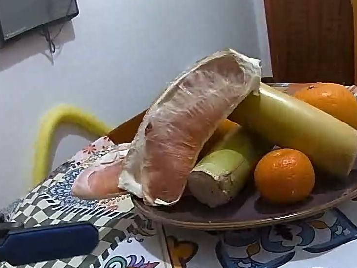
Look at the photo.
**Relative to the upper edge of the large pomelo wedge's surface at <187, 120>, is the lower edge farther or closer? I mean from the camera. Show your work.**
Normal (right, down, forward): [-0.34, -0.18, -0.92]
Result: Closer

